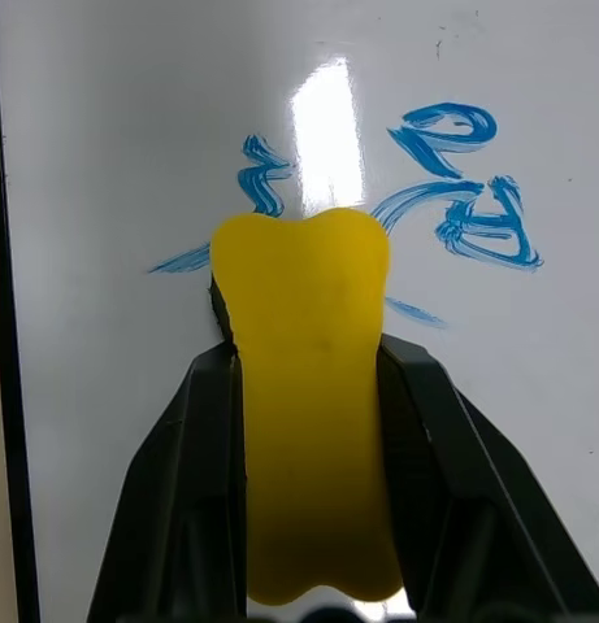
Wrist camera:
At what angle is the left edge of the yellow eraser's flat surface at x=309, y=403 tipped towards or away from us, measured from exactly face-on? Towards us by 5°
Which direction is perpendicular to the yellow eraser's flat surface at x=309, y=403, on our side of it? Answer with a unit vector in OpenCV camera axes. x=0.07, y=-0.23, z=-0.97
